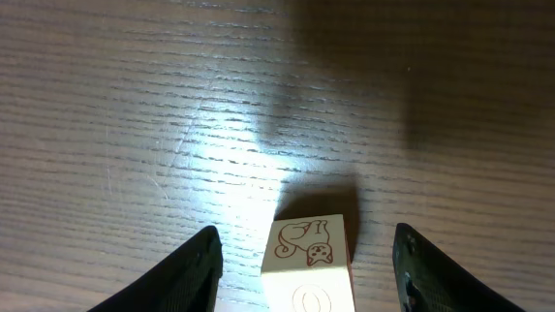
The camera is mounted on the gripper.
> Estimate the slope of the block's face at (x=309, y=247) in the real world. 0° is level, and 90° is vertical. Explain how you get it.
Normal (right, down, forward): [-0.18, -0.89, -0.42]
Up: [-0.13, 0.43, -0.89]
Result: 89°
